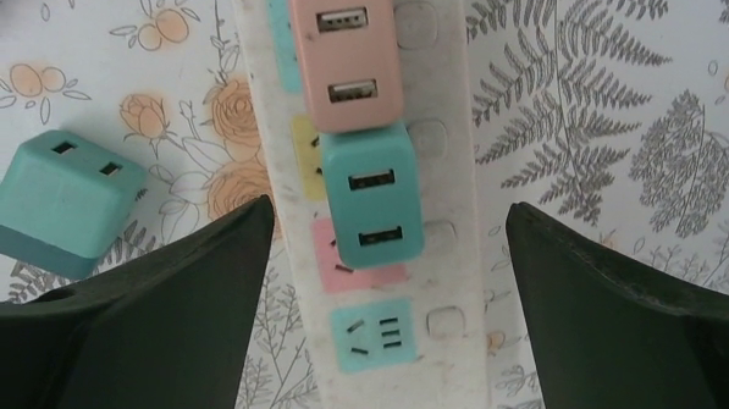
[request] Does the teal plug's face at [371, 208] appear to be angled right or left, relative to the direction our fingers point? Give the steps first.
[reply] Normal (right, down, forward): [0.06, 0.44, -0.90]
Fingers: [0.04, -0.83, 0.56]
Result: Right
